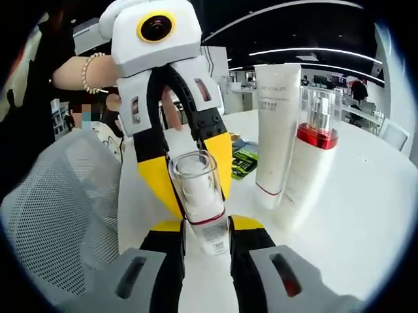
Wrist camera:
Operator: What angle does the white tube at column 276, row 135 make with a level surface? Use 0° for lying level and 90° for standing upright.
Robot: 85°
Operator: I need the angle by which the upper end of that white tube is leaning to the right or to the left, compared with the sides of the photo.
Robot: 5° right
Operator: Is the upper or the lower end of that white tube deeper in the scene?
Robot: lower
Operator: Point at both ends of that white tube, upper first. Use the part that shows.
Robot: column 275, row 62 and column 263, row 207
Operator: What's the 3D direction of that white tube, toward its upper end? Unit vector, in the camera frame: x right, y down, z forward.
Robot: [-0.06, -0.91, -0.41]
